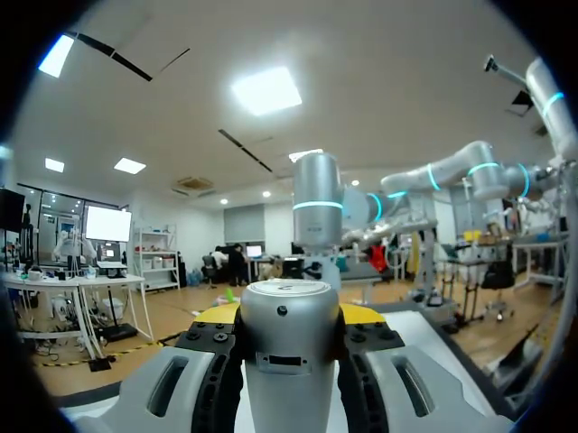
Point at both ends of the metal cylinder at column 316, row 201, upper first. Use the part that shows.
column 316, row 153 and column 316, row 250
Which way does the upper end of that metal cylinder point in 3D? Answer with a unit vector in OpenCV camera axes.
(0.02, -0.98, 0.18)
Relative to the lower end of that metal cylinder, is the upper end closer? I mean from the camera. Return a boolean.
False
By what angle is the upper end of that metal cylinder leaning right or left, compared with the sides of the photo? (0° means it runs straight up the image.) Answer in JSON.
{"direction": "left", "degrees": 1}
